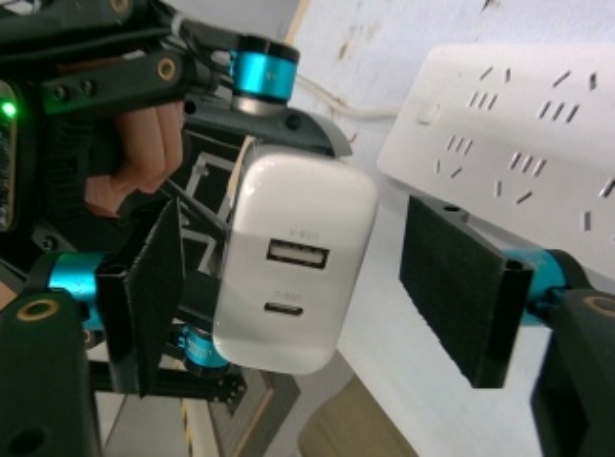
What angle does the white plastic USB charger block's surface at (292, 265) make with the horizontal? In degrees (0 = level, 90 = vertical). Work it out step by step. Normal (right, down, forward): [-0.02, 0.29, -0.96]
Up: [-0.81, -0.25, -0.54]
Result: 63 degrees
